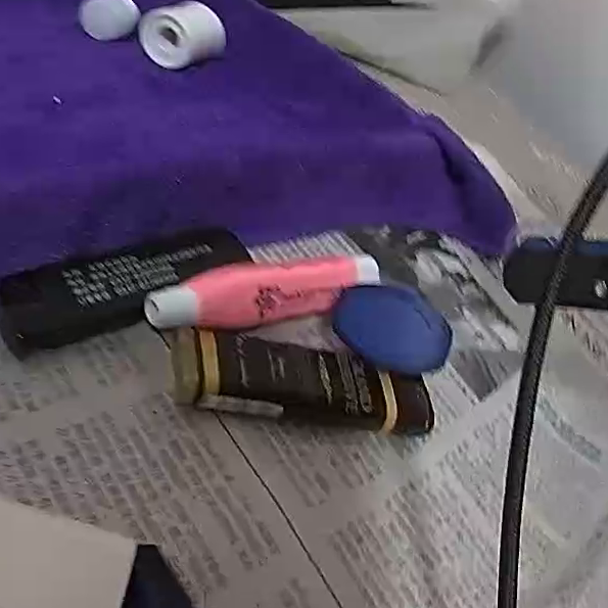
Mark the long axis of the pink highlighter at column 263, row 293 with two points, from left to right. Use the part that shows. column 145, row 314 and column 379, row 273
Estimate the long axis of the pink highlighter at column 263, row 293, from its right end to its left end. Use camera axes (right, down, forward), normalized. (-0.72, 0.14, -0.68)
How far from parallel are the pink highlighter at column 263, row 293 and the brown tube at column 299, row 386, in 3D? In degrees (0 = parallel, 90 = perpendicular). 26°
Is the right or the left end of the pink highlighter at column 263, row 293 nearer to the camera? the left end
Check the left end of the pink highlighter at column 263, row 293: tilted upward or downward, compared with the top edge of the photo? downward
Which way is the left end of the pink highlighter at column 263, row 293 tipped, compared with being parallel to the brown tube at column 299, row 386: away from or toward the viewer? toward the viewer
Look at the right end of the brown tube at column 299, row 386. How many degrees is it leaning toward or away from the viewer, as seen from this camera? away from the viewer by 27°
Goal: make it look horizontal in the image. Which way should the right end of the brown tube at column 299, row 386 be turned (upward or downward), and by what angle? turn it upward by 11°
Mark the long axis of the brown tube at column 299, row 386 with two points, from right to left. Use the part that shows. column 436, row 413 and column 160, row 361
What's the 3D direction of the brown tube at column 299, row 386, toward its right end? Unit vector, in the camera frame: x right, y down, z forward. (0.89, 0.18, 0.41)
